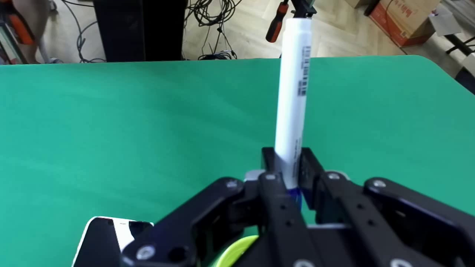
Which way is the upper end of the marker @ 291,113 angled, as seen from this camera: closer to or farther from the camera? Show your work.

Ends: upper 298,18; lower 284,203
Axis, lower to upper (right, down, forward): [0.01, -0.95, -0.30]
Result: closer to the camera

